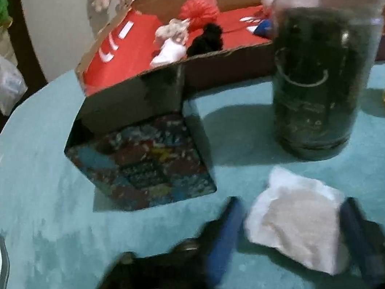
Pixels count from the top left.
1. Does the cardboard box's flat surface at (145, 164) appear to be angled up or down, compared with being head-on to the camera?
down
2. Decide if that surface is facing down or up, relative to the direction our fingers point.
down
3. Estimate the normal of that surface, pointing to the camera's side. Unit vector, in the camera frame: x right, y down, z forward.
x=0.04, y=0.73, z=-0.68
